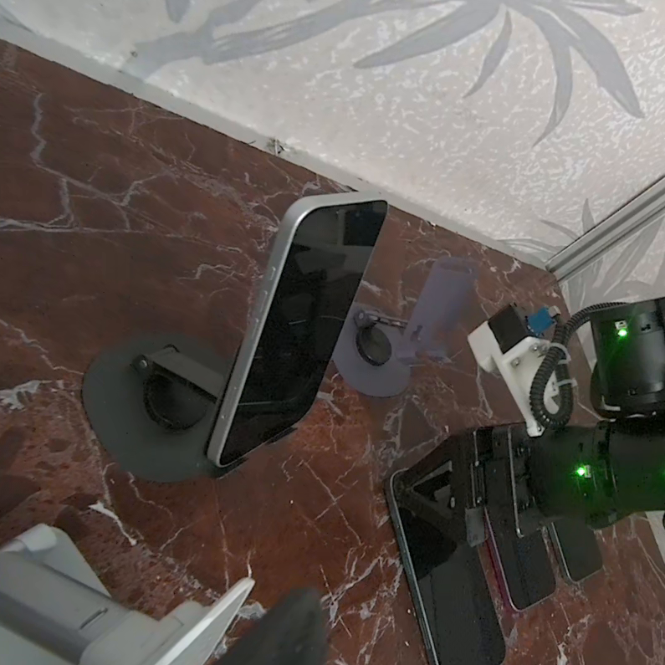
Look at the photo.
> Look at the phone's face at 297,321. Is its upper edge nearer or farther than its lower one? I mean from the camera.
Nearer
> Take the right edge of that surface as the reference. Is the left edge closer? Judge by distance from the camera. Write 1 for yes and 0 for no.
1
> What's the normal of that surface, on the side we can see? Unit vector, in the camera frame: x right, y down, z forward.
[0.73, 0.54, -0.41]
